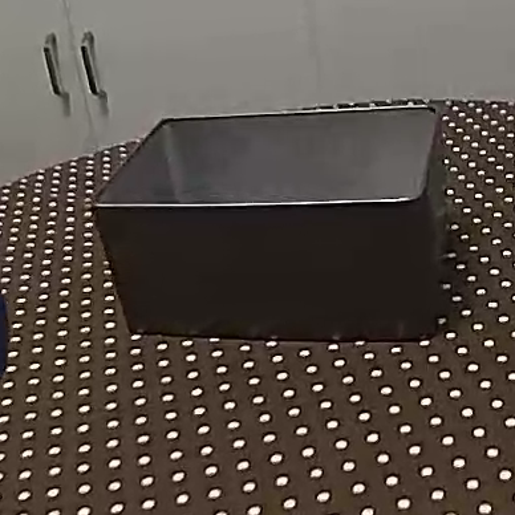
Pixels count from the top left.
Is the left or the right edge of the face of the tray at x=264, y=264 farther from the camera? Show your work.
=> Normal (right, down, forward): (-0.26, 0.53, -0.81)
Result: the left edge
